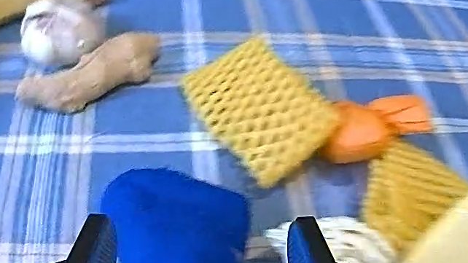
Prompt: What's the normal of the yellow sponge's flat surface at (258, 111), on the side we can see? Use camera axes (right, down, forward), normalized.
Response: [-0.36, -0.39, -0.84]

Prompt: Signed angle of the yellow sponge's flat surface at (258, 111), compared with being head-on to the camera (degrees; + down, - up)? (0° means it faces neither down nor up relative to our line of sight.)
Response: -27

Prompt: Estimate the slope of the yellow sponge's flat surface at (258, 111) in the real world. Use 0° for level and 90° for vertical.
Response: 31 degrees

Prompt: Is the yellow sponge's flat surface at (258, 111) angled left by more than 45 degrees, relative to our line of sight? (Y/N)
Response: N

